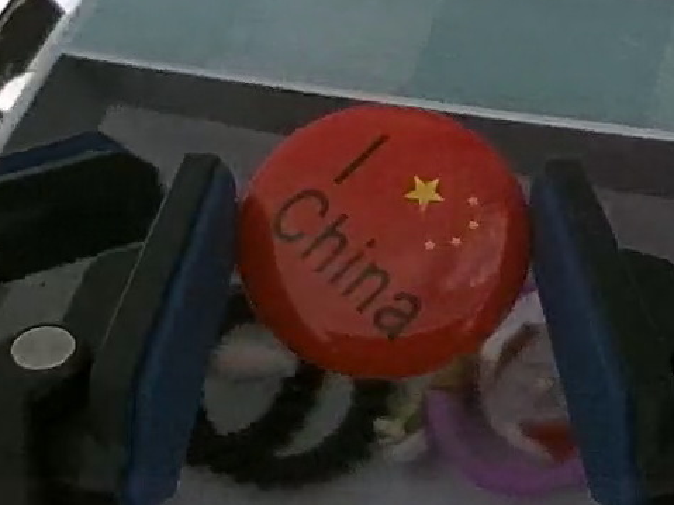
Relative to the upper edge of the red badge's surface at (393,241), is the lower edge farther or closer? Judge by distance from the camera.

Closer

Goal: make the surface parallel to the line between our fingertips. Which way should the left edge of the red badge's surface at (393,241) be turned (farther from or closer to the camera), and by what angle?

0°

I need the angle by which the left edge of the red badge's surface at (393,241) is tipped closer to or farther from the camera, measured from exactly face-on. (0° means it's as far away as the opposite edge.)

0°

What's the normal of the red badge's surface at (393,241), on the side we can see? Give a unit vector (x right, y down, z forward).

(-0.05, -0.39, -0.92)

